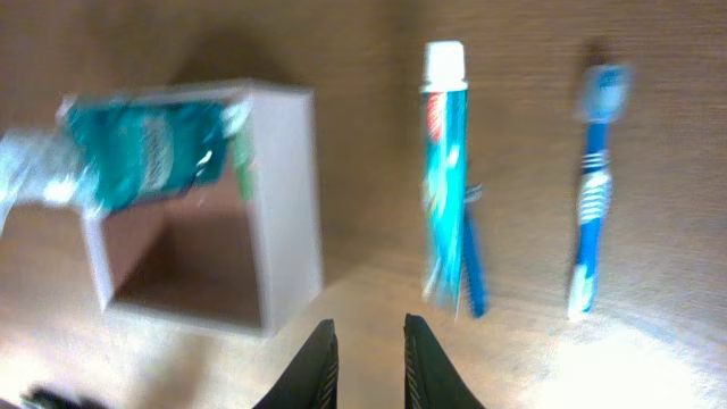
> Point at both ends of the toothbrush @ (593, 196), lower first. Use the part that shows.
(580, 322) and (606, 65)
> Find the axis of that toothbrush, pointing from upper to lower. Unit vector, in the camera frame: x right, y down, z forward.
(0.02, 0.98, 0.20)
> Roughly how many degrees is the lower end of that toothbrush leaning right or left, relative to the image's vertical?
Left by 6 degrees.
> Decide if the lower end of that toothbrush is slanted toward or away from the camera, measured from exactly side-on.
Away from the camera.
